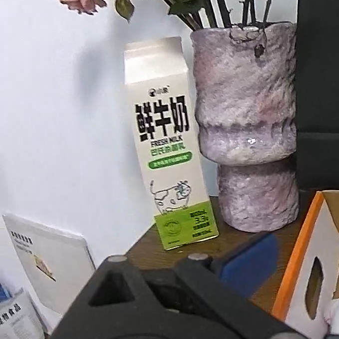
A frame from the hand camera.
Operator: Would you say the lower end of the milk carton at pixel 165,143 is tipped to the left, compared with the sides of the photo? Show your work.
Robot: Ends: lower 191,244; upper 151,39
Result: No.
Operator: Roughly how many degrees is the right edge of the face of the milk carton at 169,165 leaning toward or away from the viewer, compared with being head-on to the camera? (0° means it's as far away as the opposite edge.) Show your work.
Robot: Normal (right, down, forward): (0.08, 0.32, -0.95)
Result: 5 degrees away from the viewer.
